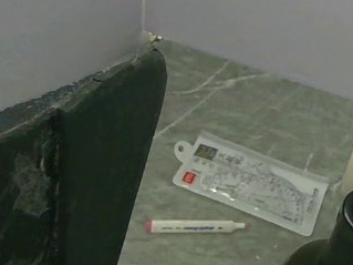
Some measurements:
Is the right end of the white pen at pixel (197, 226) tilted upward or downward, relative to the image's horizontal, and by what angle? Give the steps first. Ends: right (247, 226); left (146, 226)
Result: 0 degrees
